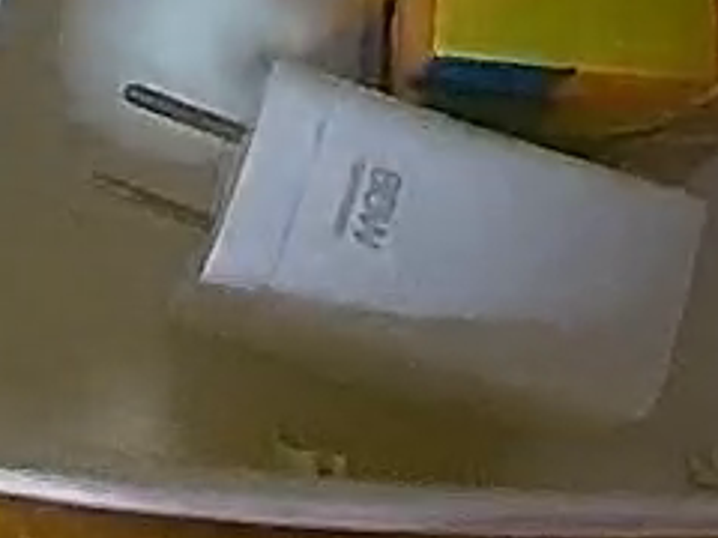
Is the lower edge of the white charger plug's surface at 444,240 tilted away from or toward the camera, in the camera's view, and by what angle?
6 degrees toward

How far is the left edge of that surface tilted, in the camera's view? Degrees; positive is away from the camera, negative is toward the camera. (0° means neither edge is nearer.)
-13

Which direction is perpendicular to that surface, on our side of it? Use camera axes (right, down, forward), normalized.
x=0.19, y=-0.09, z=-0.98

